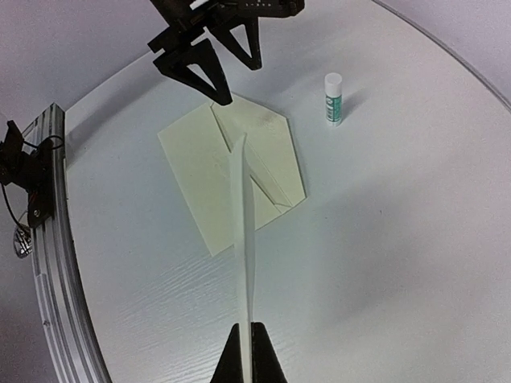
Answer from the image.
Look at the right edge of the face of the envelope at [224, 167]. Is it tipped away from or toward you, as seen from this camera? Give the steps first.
Normal (right, down, forward): x=-0.22, y=-0.38, z=-0.90
Result: Toward me
